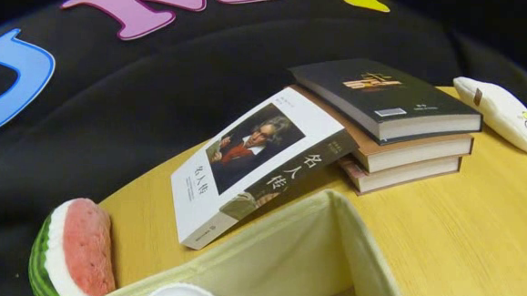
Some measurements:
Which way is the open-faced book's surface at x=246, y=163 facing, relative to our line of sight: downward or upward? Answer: upward
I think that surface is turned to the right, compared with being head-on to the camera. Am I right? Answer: no
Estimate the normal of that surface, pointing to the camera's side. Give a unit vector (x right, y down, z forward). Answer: [-0.62, -0.57, -0.54]
